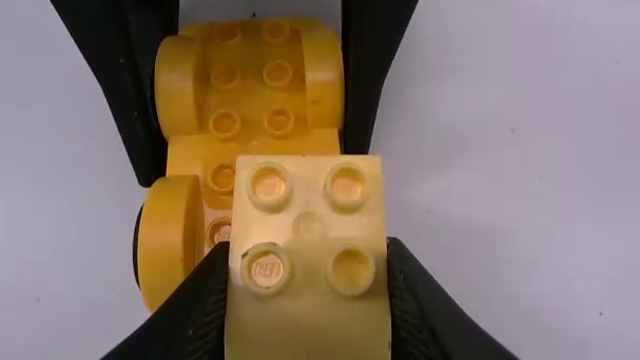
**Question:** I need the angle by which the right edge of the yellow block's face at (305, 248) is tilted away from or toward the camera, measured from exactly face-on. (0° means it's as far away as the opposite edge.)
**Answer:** 0°

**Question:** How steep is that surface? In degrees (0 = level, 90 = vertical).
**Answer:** 1°

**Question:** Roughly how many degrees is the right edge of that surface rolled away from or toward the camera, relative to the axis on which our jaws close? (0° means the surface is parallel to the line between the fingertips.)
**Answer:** away by 1°

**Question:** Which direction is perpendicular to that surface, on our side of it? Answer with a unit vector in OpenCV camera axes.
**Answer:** x=0.04, y=-0.26, z=-0.97

